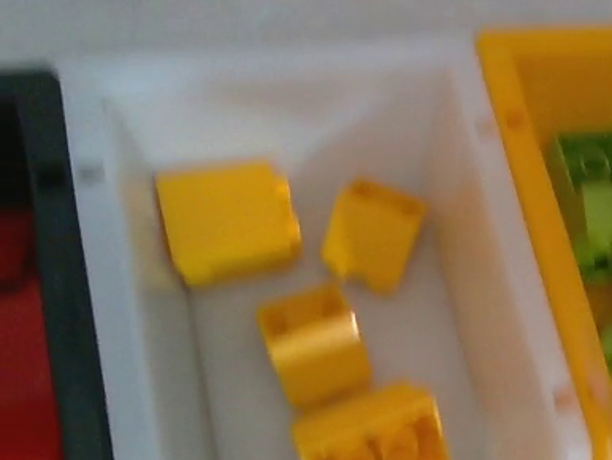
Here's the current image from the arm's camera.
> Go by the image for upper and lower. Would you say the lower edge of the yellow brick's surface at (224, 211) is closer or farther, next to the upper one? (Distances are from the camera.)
closer
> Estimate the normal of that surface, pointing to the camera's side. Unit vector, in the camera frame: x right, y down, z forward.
[-0.03, -0.36, -0.93]
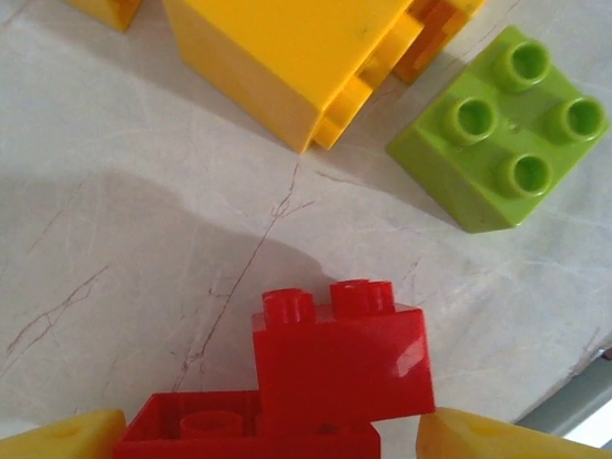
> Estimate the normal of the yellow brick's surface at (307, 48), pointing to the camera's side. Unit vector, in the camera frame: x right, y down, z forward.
[0.13, -0.05, -0.99]
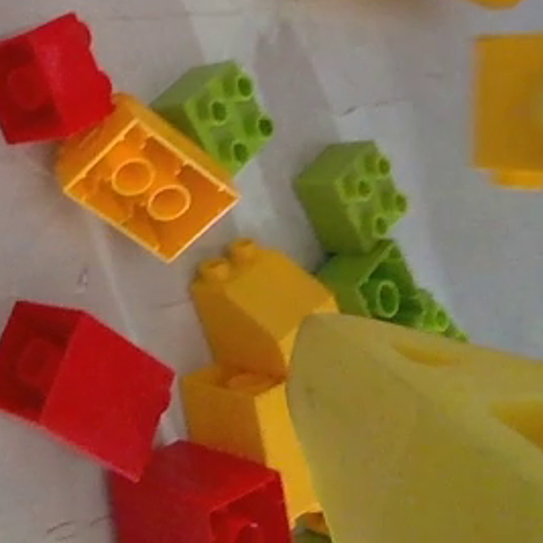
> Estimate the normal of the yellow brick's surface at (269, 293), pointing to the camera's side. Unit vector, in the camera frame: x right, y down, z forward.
[0.27, -0.65, -0.71]
